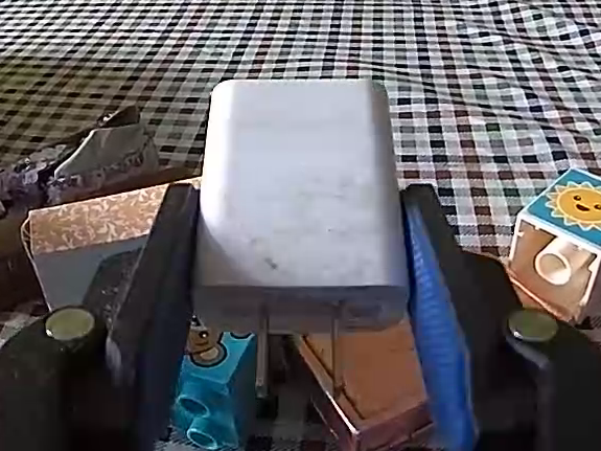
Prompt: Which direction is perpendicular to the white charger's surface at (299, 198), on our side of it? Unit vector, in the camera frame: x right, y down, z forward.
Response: x=0.01, y=-0.48, z=-0.88

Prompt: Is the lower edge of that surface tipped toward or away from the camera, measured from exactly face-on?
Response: toward the camera

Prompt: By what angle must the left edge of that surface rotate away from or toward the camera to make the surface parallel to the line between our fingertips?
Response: 0°

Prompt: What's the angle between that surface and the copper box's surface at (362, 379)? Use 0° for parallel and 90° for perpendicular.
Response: 24°

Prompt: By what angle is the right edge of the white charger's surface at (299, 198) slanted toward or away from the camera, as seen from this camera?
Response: 0°

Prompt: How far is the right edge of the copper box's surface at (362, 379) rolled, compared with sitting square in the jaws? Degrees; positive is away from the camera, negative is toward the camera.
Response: -3

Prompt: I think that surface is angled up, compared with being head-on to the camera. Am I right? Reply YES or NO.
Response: YES

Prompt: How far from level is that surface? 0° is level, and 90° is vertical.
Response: 2°

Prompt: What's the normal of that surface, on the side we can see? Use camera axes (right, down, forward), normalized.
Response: x=-0.04, y=-0.79, z=-0.61

